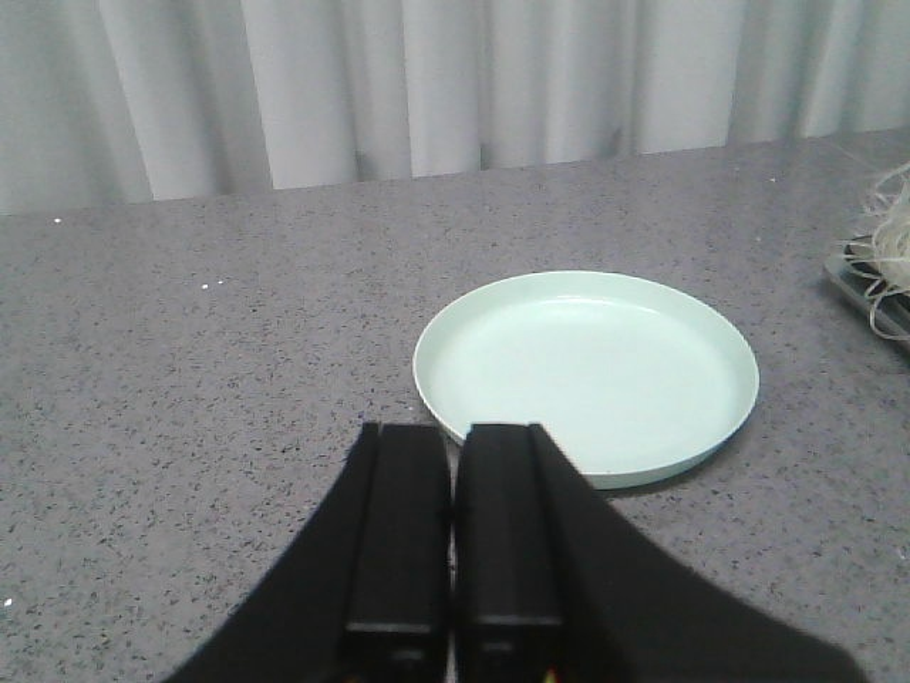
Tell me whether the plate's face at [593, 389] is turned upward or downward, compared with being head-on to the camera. Up
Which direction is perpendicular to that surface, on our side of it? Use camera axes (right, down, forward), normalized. [-0.06, -0.82, -0.57]
